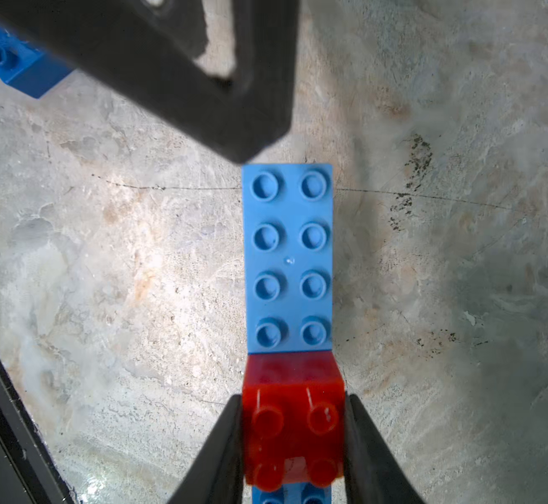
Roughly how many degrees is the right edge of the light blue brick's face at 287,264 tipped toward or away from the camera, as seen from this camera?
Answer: 4 deg away from the camera.
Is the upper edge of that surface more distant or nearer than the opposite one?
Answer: Nearer.
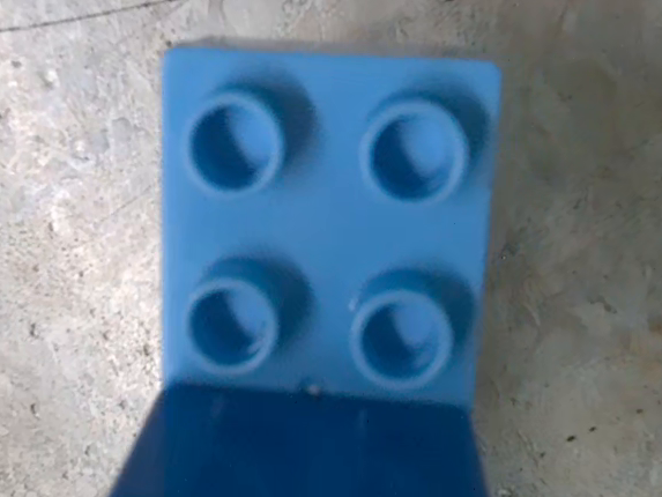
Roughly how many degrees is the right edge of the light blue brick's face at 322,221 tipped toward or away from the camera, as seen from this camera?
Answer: 0 deg.
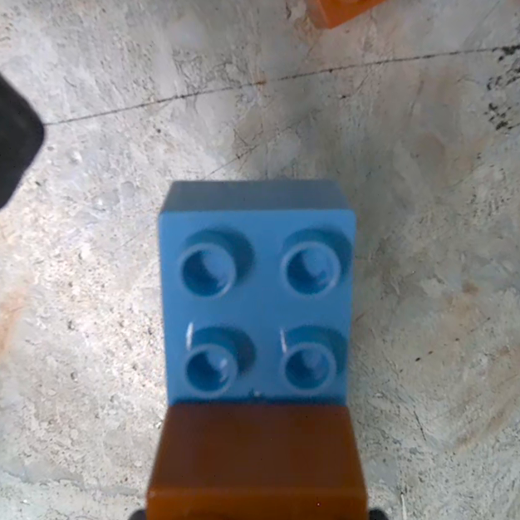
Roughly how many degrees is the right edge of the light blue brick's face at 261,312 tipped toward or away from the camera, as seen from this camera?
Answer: 0 deg.
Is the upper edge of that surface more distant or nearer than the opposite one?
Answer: Nearer.
